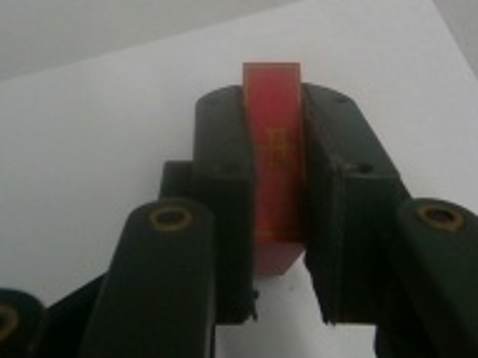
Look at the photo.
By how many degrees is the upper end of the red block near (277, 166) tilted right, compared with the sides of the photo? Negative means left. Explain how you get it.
Ends: upper (270, 62); lower (285, 274)
Result: -4
